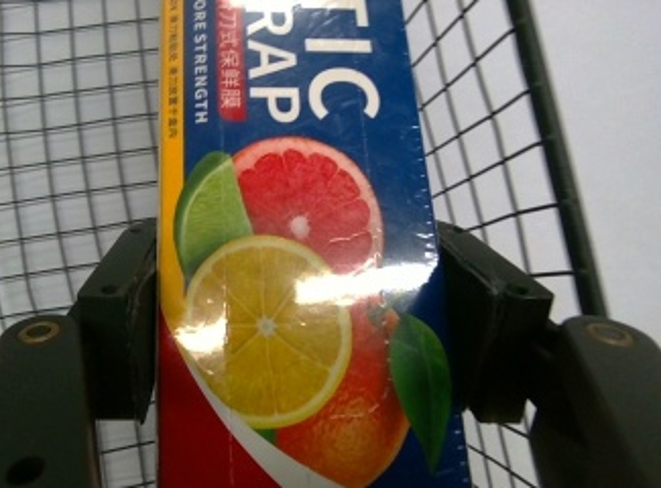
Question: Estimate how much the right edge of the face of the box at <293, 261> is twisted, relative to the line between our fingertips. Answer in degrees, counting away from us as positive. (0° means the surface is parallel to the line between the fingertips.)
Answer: 1

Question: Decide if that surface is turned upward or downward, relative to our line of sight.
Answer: upward

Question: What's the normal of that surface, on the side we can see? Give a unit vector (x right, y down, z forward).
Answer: [0.19, -0.22, -0.96]

